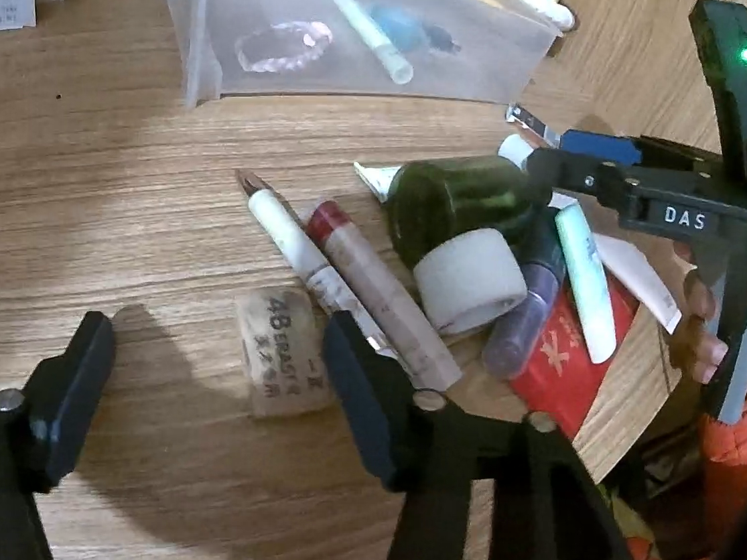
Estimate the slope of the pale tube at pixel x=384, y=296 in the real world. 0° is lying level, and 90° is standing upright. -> 1°.
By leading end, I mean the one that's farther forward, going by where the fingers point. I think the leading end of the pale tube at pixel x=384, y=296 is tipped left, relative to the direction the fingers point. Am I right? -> Yes.
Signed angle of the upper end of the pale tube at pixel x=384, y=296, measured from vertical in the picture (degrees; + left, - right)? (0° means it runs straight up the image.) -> 36
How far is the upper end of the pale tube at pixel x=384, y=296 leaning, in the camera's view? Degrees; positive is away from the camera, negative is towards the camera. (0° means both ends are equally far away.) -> 8
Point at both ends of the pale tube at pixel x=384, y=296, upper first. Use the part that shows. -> x=316, y=206 and x=447, y=388
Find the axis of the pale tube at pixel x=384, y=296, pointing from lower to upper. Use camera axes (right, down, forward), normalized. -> x=-0.60, y=-0.78, z=0.17
